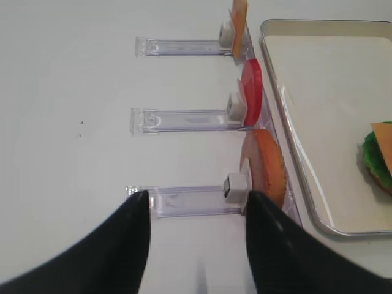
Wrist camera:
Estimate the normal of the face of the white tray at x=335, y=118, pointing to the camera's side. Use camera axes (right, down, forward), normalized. x=0.02, y=-0.54, z=-0.84
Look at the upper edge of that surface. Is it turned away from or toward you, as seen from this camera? Away
